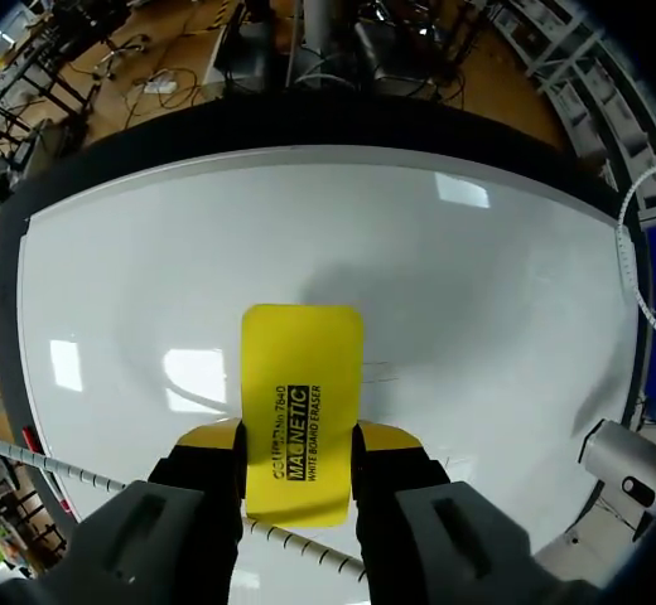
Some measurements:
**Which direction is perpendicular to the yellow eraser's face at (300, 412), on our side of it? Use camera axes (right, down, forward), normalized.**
(0.10, -0.09, -0.99)

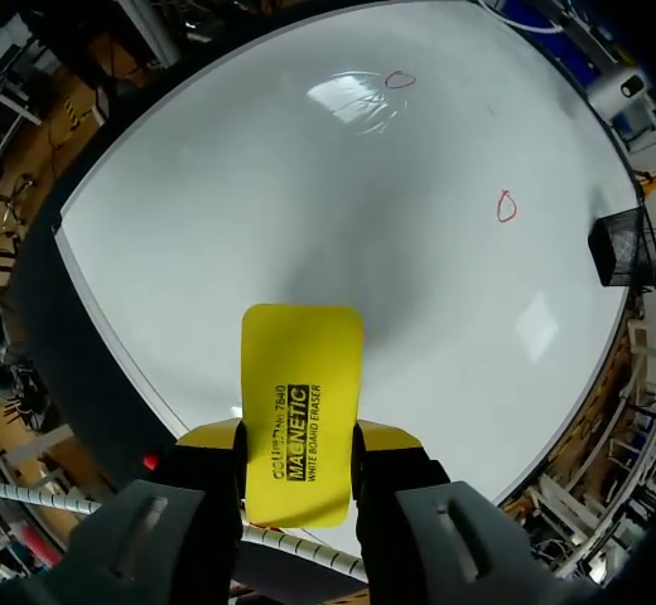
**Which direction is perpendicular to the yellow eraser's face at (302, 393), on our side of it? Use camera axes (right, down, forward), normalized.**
(0.17, -0.17, -0.97)

